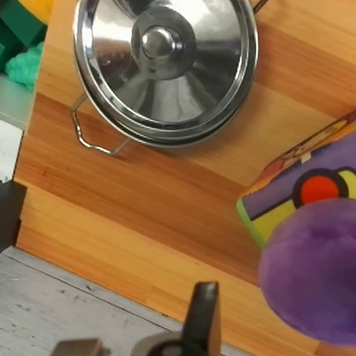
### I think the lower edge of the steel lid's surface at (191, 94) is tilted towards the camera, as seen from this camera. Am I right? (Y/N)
N

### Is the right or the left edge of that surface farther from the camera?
the left edge

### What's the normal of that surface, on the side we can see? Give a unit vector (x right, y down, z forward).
[-0.23, 0.32, -0.92]

